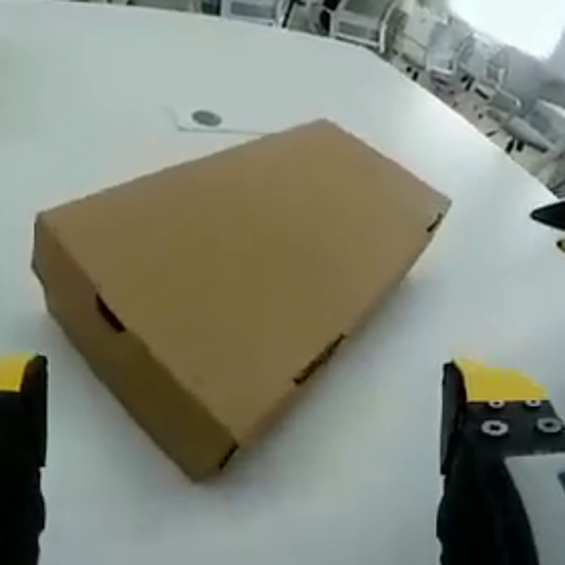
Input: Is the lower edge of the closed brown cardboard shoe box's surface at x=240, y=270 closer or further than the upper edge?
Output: Closer.
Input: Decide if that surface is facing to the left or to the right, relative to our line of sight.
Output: To the right.
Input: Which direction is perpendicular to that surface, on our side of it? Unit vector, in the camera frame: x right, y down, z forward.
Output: [0.31, -0.65, -0.70]
